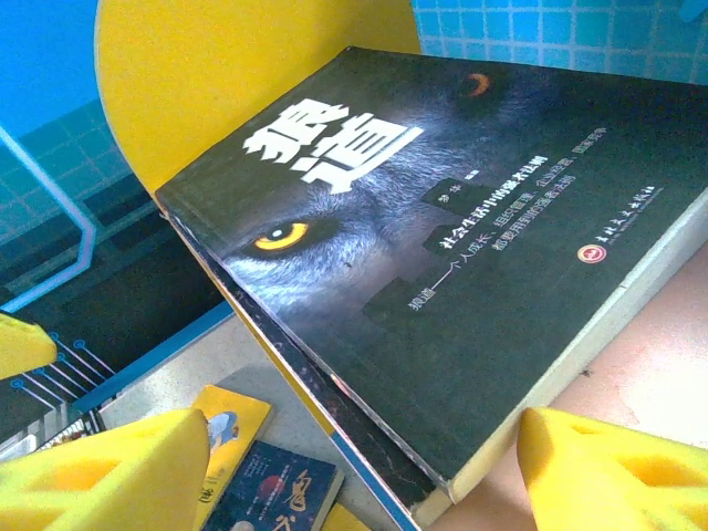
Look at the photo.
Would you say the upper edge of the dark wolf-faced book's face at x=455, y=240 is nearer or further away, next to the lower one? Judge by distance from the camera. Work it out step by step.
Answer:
Normal (right, down, forward): (-0.35, -0.67, -0.66)
Result: further away
